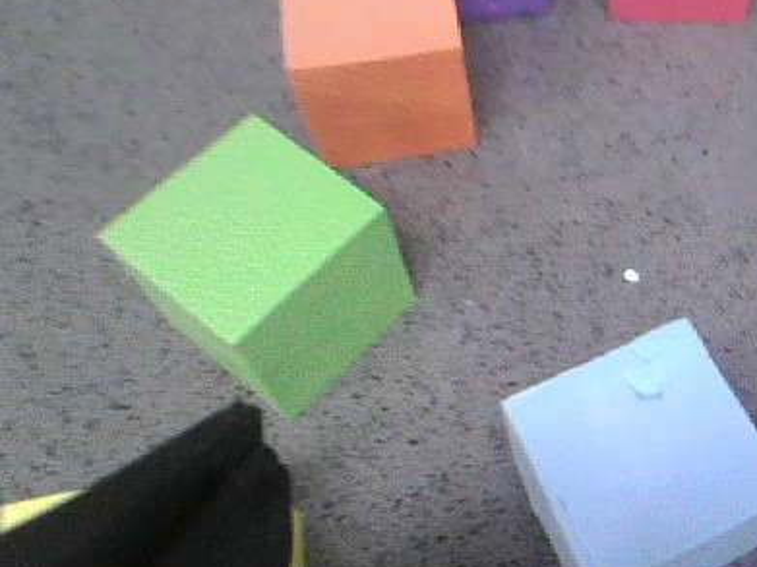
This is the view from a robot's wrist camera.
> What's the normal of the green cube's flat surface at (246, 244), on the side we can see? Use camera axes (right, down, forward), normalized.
x=-0.20, y=-0.49, z=-0.85
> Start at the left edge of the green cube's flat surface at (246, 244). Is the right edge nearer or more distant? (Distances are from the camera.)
Nearer.
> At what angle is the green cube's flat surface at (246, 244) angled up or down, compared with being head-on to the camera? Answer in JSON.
{"direction": "up", "degrees": 33}
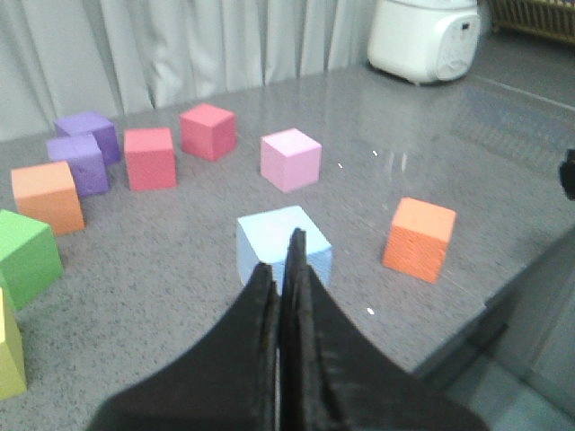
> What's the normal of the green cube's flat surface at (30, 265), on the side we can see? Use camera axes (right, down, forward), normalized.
x=0.94, y=0.24, z=-0.25
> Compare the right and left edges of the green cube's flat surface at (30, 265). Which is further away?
Right.
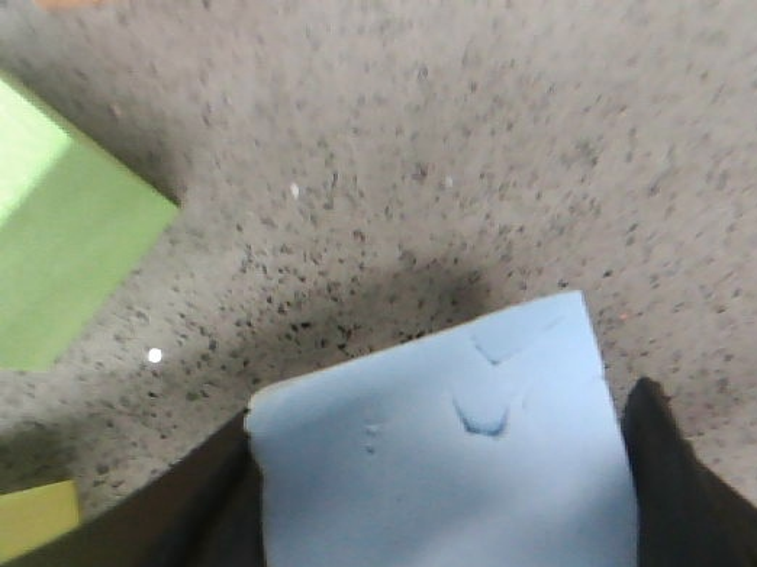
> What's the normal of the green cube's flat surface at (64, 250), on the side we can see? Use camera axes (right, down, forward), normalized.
x=0.78, y=0.60, z=-0.15
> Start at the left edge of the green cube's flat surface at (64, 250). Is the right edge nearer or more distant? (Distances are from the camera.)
More distant.
